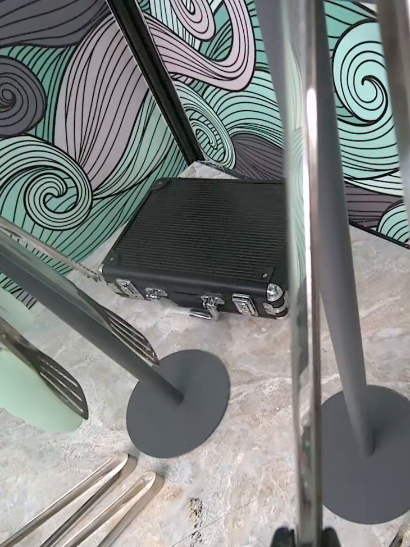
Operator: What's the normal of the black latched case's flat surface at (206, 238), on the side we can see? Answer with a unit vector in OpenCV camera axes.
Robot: (-0.35, -0.64, -0.68)
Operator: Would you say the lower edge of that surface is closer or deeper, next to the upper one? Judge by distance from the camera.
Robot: closer
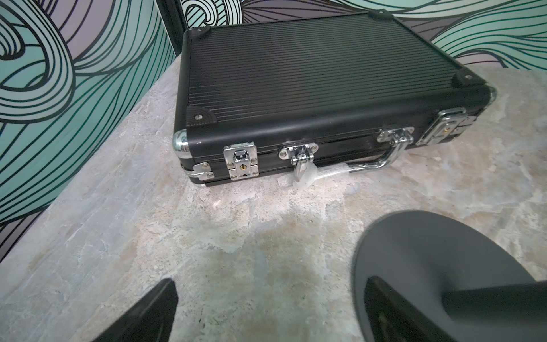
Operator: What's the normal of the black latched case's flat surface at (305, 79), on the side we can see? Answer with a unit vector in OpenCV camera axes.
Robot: (0.01, -0.58, -0.82)
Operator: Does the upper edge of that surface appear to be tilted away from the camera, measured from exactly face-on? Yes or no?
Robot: yes
